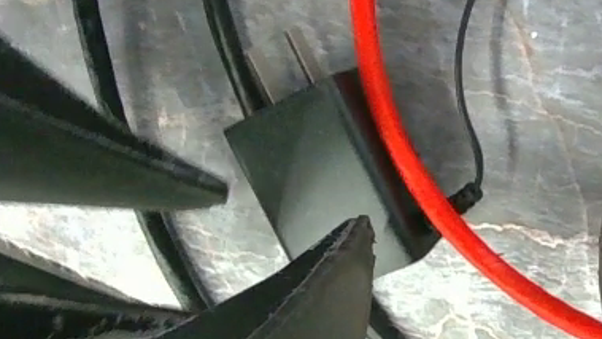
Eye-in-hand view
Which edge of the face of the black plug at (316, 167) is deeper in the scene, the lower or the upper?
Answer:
Lower.
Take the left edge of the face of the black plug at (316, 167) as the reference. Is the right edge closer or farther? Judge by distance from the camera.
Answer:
Closer.
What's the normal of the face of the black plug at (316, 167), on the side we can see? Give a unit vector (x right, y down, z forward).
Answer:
x=-0.48, y=0.24, z=-0.84
